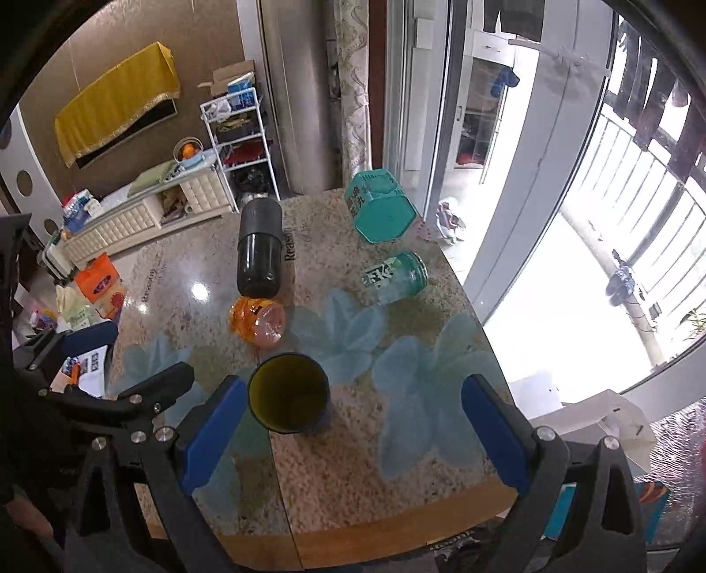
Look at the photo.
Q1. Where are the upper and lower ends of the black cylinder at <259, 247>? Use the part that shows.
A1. <261, 197> and <260, 298>

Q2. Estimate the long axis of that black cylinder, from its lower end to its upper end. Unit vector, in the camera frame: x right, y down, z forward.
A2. x=-0.18, y=-0.88, z=0.44

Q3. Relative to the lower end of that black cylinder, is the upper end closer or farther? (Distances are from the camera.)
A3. farther

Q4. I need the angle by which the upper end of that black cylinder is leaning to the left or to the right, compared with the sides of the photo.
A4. 0 degrees

